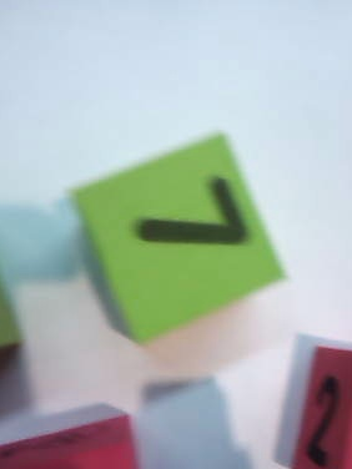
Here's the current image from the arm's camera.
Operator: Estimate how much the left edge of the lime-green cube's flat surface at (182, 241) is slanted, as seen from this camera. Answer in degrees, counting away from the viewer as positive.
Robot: -5
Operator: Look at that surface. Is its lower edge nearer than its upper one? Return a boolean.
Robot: true
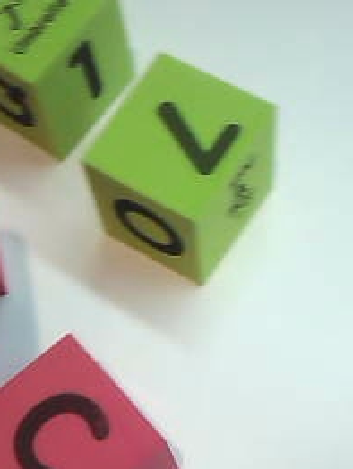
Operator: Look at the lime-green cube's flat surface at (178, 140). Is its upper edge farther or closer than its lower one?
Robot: farther
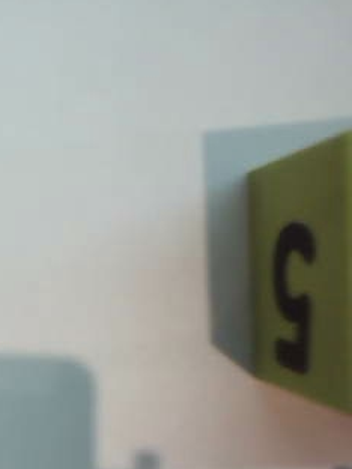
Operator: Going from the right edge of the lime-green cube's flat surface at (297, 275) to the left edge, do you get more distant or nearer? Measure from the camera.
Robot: more distant
